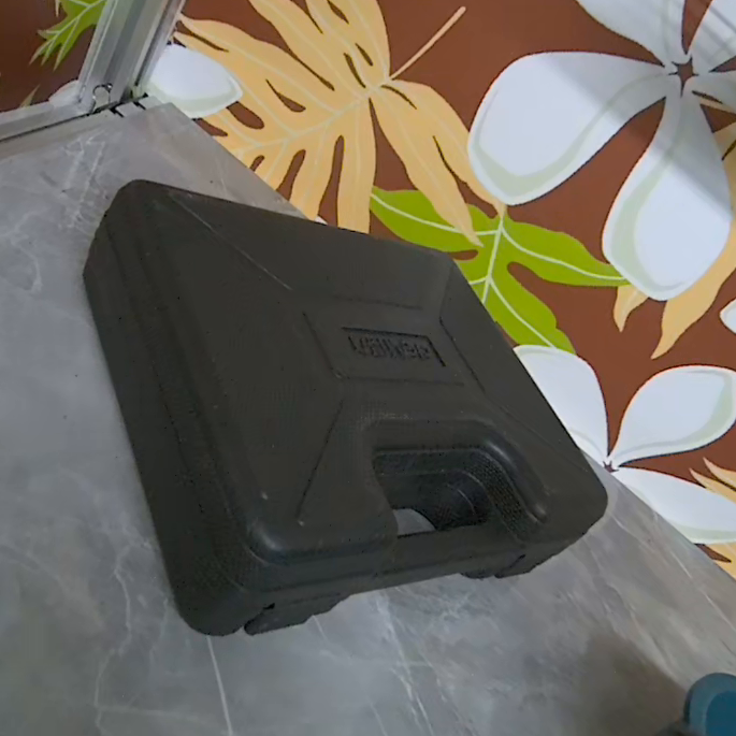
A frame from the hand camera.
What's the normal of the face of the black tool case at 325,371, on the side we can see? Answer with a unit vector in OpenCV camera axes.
(0.56, -0.64, -0.53)
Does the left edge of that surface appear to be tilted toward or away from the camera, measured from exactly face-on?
toward the camera
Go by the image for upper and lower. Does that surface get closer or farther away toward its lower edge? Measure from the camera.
closer
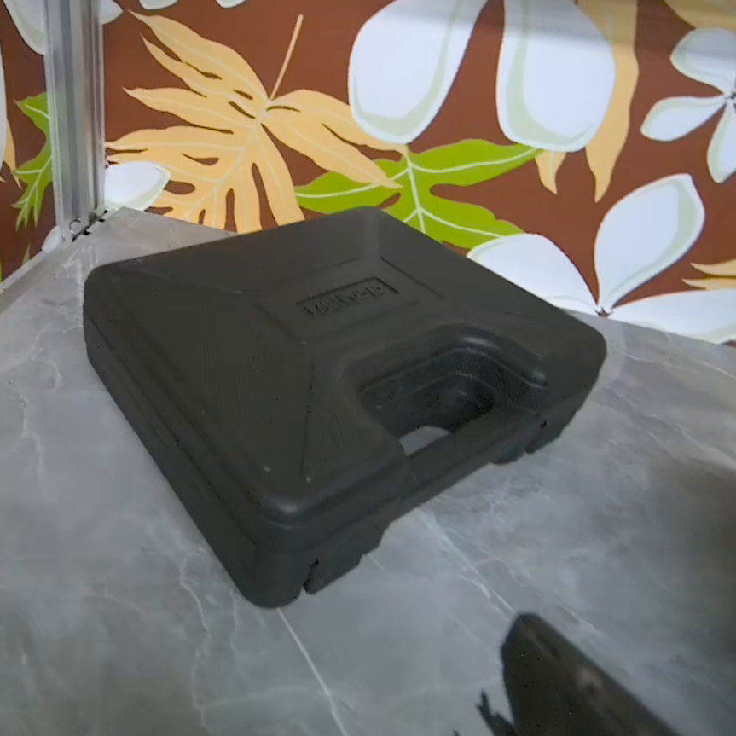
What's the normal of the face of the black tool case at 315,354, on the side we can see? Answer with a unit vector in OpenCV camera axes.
(0.23, -0.78, -0.58)
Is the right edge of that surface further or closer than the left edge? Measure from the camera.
further
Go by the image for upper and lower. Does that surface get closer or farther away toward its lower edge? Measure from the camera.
closer
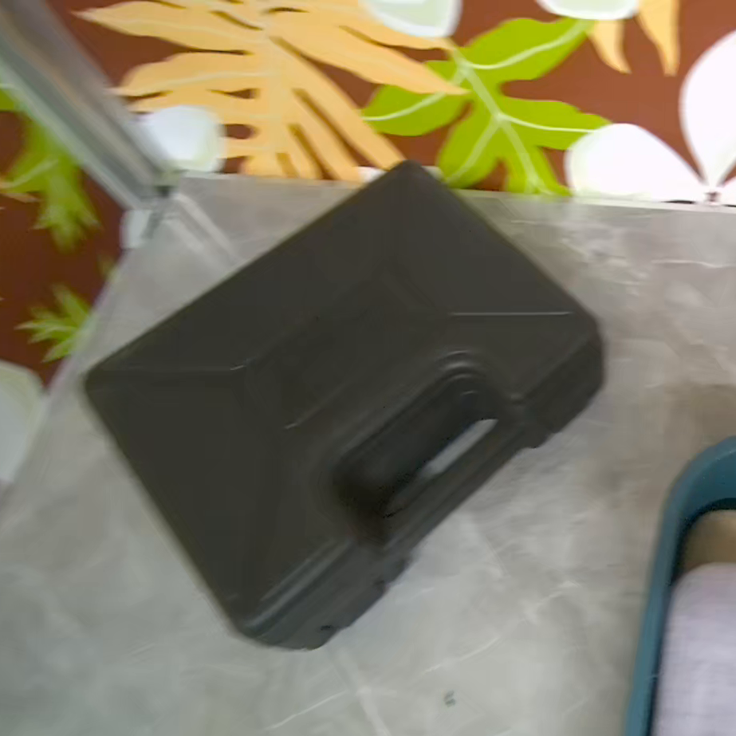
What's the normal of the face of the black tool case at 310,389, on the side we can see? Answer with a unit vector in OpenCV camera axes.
(-0.39, -0.52, -0.76)
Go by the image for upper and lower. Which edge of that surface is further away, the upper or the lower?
the upper edge
